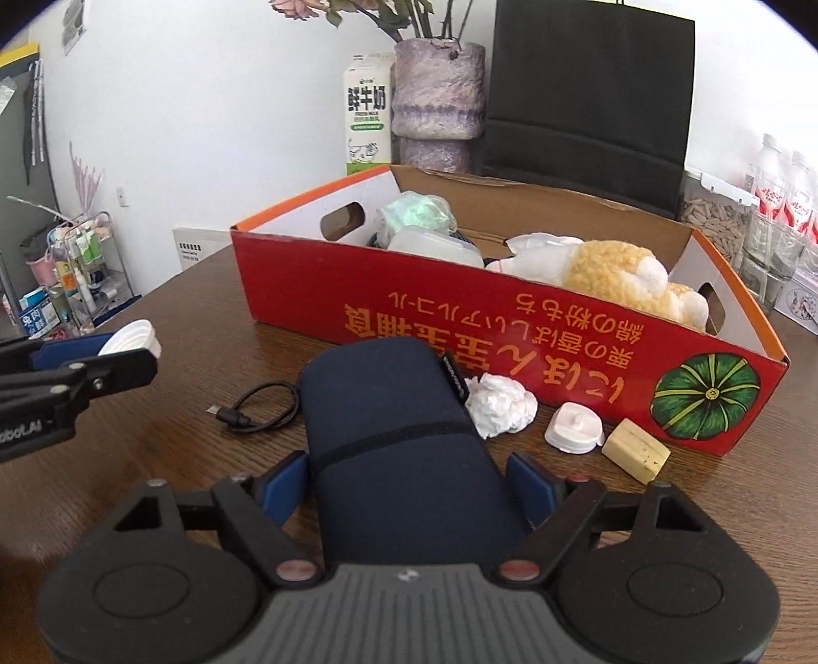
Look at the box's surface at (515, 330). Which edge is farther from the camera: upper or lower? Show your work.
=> Normal (right, down, forward): x=-0.41, y=0.56, z=-0.72
Result: the lower edge
